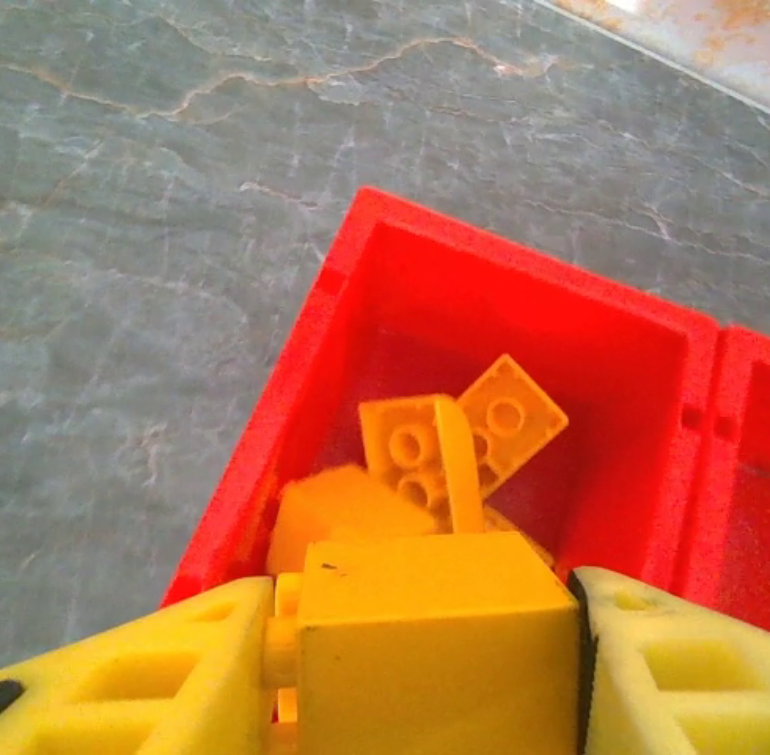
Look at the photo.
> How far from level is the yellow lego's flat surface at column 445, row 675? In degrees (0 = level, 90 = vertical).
24 degrees
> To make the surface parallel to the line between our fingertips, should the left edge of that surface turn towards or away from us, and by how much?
turn it 6 degrees away from us
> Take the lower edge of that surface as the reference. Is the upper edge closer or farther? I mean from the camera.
closer
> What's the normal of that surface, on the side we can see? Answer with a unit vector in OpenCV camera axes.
x=0.02, y=0.08, z=-1.00
